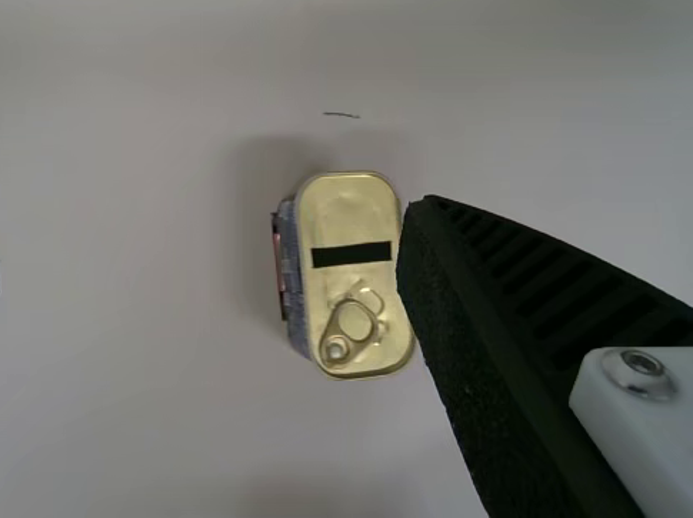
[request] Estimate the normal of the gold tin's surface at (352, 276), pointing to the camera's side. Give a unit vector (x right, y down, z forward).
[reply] x=0.37, y=-0.03, z=-0.93
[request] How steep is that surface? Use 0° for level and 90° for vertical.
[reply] 1 deg
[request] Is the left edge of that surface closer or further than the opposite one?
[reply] closer
